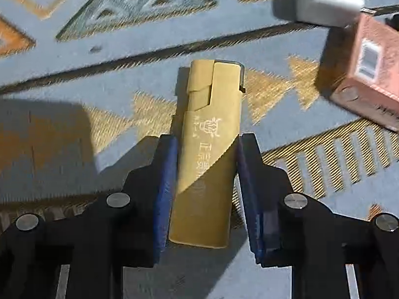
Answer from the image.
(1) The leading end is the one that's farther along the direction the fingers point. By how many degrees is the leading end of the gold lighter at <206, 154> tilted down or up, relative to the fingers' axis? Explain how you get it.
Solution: Ends: upper <217, 60>; lower <195, 247>
Axis, lower to upper (right, down, forward): [0.12, -0.98, 0.13]
Fingers: [0.01, -0.52, 0.85]
Result: up by 51°
